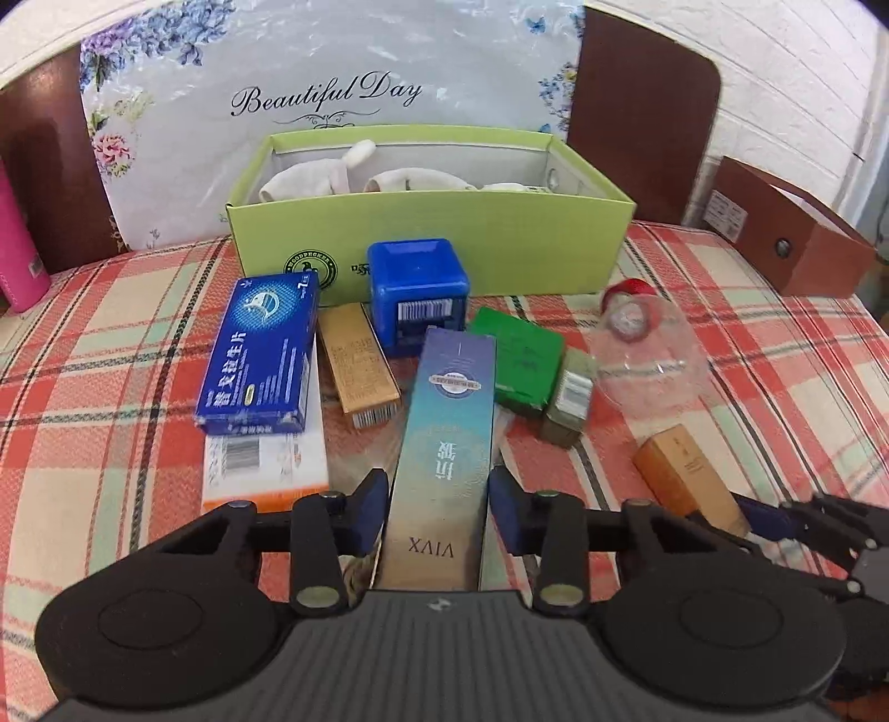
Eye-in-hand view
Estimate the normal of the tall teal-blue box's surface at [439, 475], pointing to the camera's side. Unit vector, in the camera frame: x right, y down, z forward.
[0.08, -0.61, -0.78]
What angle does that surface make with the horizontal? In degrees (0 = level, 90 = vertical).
3°.
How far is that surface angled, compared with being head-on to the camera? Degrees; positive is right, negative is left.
5
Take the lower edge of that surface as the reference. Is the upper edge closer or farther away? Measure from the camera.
Farther away.
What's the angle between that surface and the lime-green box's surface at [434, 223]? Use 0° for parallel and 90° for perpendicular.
87°.
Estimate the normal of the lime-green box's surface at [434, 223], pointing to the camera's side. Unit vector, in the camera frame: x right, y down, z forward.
[0.18, 0.75, -0.63]
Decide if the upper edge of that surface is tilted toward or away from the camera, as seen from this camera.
Toward the camera.
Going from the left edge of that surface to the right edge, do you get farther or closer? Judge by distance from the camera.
Farther.
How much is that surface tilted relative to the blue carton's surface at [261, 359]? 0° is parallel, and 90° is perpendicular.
90°.
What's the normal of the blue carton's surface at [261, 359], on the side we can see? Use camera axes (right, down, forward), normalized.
[0.06, -0.65, -0.76]
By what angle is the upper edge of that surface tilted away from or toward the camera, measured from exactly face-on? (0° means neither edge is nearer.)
43° away from the camera.
